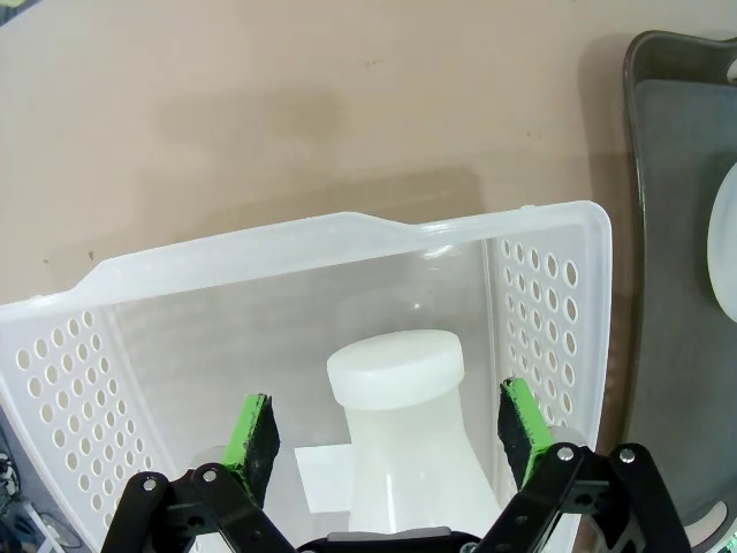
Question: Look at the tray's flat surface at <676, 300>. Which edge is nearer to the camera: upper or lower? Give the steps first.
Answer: Normal (right, down, forward): [0.06, 0.25, -0.97]
Result: Upper.

